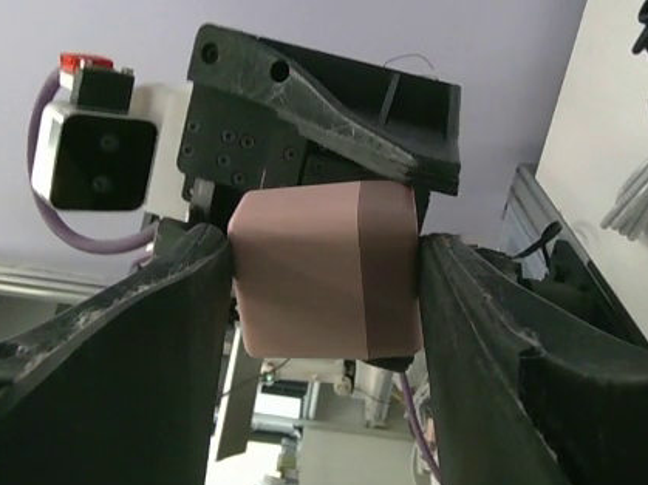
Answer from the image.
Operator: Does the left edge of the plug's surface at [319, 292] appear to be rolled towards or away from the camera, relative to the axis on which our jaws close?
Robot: away
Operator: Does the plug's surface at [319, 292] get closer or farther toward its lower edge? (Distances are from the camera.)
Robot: farther
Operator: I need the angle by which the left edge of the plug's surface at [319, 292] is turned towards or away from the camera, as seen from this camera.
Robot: 12 deg away
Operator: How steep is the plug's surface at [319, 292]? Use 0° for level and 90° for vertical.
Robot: 82 deg
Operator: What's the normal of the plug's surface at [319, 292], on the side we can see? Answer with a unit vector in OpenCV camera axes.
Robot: (-0.17, 0.43, -0.88)
